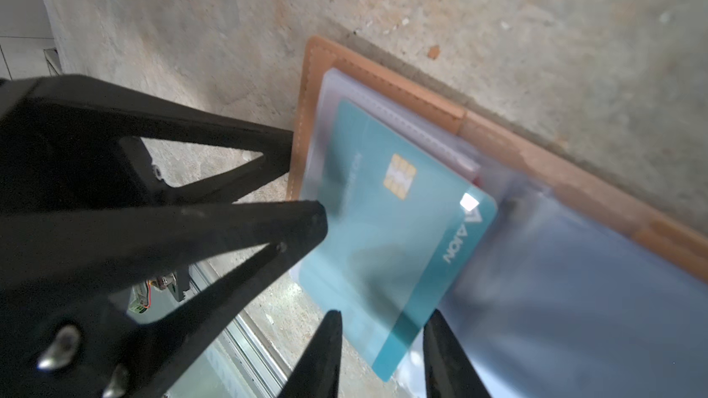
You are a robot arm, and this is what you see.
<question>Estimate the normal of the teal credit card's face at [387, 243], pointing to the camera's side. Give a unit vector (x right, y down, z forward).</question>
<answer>x=-0.64, y=0.32, z=-0.70</answer>
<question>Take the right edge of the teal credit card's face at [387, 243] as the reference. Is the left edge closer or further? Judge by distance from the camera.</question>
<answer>further</answer>
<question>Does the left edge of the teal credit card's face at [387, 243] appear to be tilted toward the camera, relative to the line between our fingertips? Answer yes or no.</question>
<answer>no</answer>
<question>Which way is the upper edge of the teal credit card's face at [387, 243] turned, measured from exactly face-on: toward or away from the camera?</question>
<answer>toward</answer>
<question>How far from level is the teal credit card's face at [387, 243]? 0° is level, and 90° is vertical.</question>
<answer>2°</answer>
